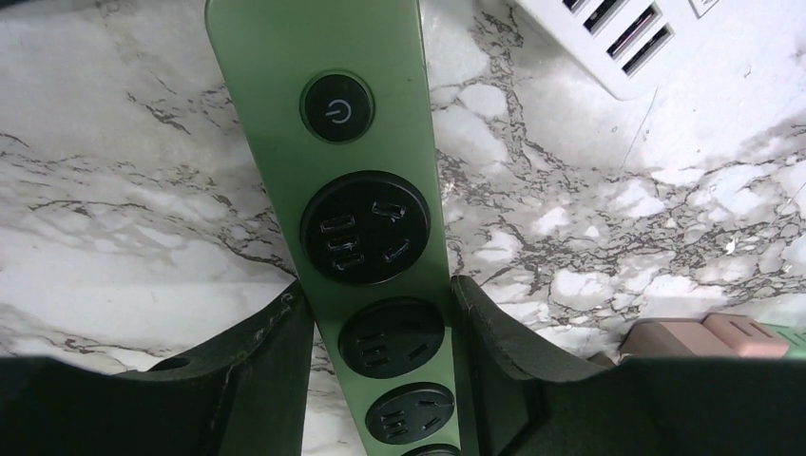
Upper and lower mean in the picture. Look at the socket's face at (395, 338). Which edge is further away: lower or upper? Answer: Lower
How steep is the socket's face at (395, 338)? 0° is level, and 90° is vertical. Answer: 1°
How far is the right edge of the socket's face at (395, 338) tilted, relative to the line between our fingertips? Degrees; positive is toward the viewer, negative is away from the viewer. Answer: -12
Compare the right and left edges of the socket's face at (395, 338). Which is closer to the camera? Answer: Left
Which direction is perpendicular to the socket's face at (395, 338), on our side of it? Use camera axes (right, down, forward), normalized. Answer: [0.21, 0.51, -0.84]
